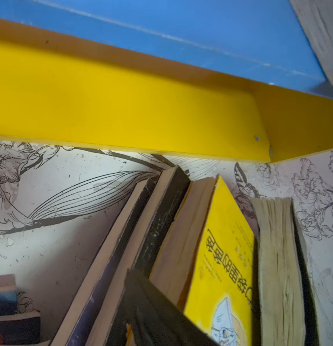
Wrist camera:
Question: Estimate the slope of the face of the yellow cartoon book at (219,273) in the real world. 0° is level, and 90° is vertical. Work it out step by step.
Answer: Normal (right, down, forward): x=0.88, y=-0.14, z=-0.45
Up: x=0.70, y=-0.27, z=-0.66
Result: 18 deg.

